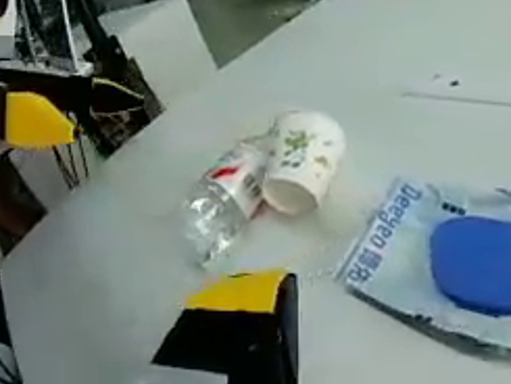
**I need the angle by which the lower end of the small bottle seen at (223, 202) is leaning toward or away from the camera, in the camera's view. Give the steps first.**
Ends: lower (192, 261); upper (256, 144)
Axis, upper to lower (right, down, forward): (-0.49, 0.85, -0.19)
Result: Toward by 7 degrees

